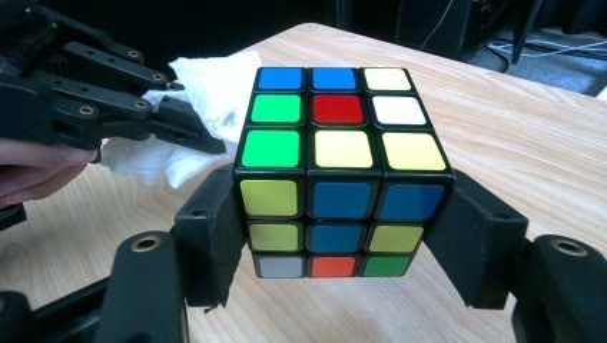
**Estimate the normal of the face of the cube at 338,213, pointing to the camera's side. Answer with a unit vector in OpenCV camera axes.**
(0.01, 0.68, -0.74)

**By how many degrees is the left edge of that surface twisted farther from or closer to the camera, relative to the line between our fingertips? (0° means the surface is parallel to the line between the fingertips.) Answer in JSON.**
{"direction": "none", "degrees": 0}

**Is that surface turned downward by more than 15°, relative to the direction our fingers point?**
yes

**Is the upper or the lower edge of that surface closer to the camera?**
upper

